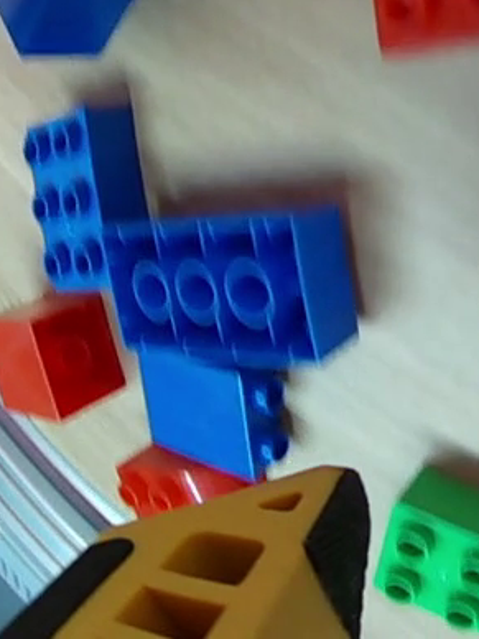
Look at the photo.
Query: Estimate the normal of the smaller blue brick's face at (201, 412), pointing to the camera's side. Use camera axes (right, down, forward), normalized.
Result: [-0.60, 0.29, -0.74]
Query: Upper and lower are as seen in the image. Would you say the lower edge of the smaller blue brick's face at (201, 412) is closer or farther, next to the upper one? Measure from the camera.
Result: farther
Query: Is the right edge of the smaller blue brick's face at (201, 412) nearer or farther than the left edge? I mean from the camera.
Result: nearer
